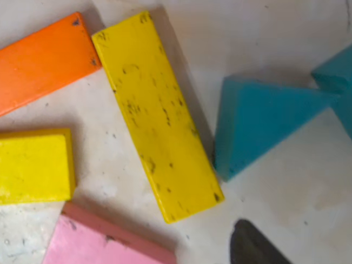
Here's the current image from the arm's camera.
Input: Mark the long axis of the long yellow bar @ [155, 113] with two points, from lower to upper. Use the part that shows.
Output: [195, 214] and [120, 21]
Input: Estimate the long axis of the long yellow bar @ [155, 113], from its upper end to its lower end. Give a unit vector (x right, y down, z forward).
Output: (0.36, 0.91, 0.21)
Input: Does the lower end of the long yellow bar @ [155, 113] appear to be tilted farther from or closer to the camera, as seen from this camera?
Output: farther
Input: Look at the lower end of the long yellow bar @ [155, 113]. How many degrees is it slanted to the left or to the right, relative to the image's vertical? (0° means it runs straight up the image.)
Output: right by 21 degrees
